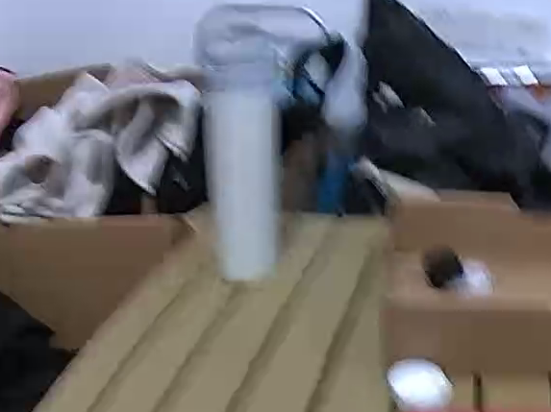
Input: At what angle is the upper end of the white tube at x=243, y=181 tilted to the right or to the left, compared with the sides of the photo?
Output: 3° to the left.
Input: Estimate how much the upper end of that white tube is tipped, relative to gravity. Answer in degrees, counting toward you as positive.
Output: 0
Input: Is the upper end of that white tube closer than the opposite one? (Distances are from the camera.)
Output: Yep.
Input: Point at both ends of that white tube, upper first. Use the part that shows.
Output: x=241, y=83 and x=251, y=280
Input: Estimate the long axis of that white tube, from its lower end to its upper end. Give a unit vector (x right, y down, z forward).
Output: [-0.07, -0.93, -0.36]
